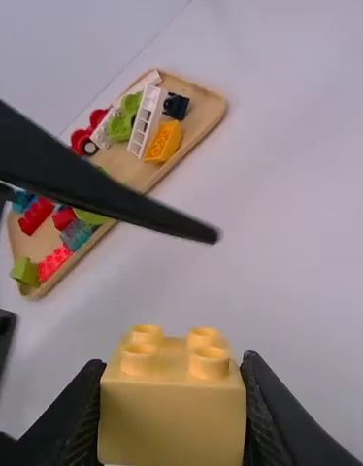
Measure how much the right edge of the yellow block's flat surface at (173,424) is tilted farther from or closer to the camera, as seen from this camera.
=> 2° closer to the camera
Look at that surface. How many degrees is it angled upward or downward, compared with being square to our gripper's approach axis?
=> 20° upward
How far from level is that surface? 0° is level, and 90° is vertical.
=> 52°
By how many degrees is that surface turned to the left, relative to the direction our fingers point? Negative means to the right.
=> 2
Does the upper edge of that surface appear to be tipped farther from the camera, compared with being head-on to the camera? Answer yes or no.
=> no
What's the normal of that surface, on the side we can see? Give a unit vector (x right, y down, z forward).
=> [-0.01, 0.09, -1.00]
